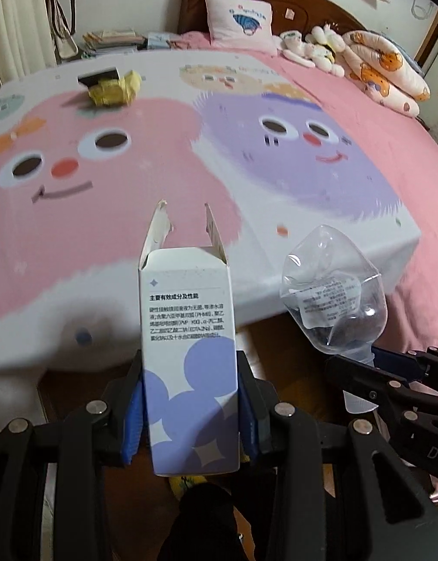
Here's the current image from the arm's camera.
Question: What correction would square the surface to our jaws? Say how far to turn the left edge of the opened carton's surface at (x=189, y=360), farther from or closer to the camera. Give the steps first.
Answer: Normal (right, down, forward): x=0.13, y=-0.26, z=-0.96
Line between the fingertips: x=0.99, y=0.01, z=0.14
Result: 0 degrees

